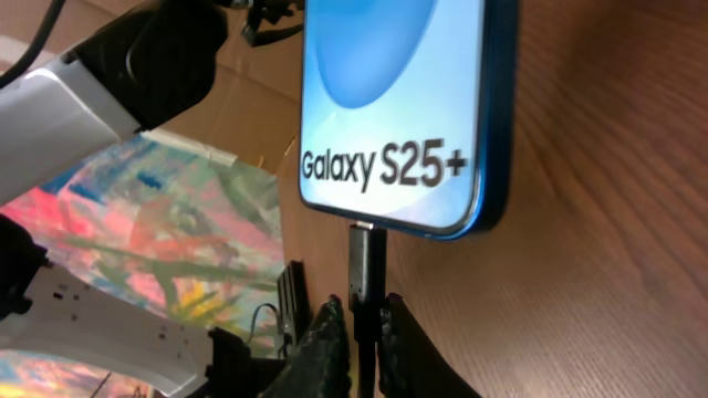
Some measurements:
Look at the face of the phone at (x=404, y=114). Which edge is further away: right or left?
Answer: left
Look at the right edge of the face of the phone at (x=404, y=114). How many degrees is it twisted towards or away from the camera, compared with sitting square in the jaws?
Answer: 50° towards
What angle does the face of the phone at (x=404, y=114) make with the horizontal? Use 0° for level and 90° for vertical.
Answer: 18°
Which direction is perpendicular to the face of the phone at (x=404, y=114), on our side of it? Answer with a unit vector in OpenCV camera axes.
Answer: x=-0.76, y=-0.04, z=-0.65
